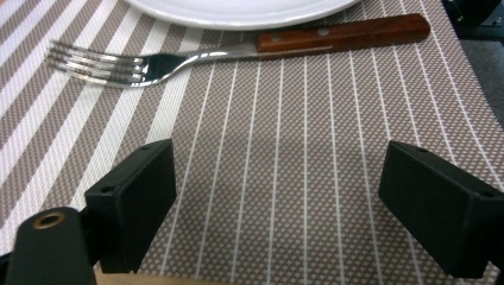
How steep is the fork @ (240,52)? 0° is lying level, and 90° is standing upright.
3°
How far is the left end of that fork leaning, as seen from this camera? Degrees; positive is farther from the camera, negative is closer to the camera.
1
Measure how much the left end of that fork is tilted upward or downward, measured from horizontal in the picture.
9° downward
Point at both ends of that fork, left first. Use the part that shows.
(52,81) and (430,23)
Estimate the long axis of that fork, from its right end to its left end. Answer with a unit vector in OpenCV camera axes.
x=-0.99, y=0.15, z=0.01
